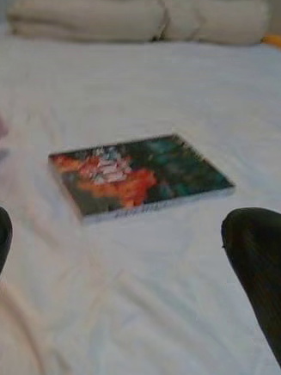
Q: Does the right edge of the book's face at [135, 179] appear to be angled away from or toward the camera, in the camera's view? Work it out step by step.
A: Normal (right, down, forward): [0.12, -0.81, -0.57]
Result: away from the camera
